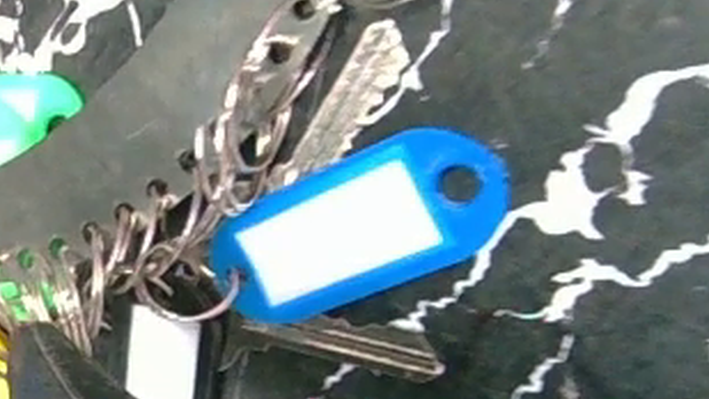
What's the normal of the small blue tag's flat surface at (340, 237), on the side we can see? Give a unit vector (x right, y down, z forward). [-0.32, 0.09, -0.94]
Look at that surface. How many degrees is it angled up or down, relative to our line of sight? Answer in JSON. {"direction": "down", "degrees": 7}
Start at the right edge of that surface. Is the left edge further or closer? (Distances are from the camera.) further
